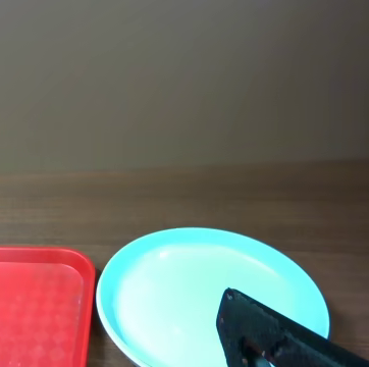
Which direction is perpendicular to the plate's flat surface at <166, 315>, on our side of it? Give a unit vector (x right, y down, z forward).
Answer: (0.06, -0.88, -0.47)
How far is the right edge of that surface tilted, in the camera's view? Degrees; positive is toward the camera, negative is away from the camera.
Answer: -6
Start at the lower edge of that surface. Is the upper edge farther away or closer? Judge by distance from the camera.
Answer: Farther away.
